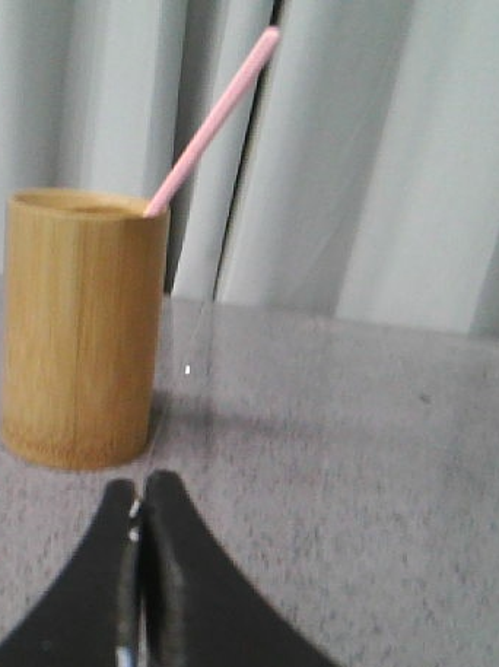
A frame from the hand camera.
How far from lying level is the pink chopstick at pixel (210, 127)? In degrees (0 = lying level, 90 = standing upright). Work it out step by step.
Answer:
Ends: lower (148, 217); upper (278, 29)
Axis, upper to lower (right, down, forward): (-0.60, 0.76, 0.25)
Up: (0.14, -0.95, -0.29)
Result: 61°
